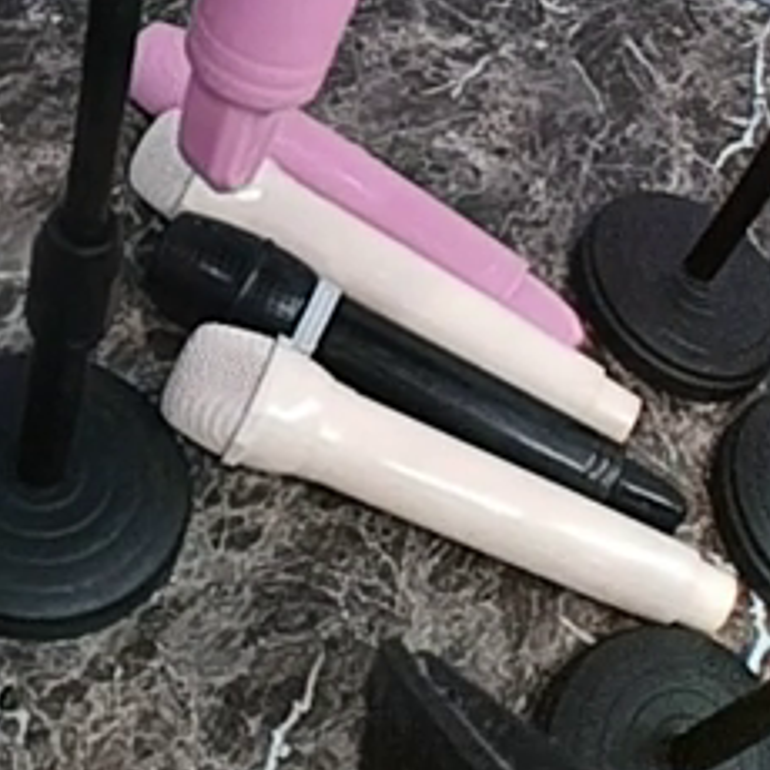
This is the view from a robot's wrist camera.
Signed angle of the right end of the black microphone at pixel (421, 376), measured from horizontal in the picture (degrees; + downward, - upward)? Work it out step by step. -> Ends: right (684, 518); left (157, 236)
Result: 28
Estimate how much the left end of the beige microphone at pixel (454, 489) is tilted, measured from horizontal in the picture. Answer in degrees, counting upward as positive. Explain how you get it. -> Ends: left (178, 362); right (732, 613)
Result: 24
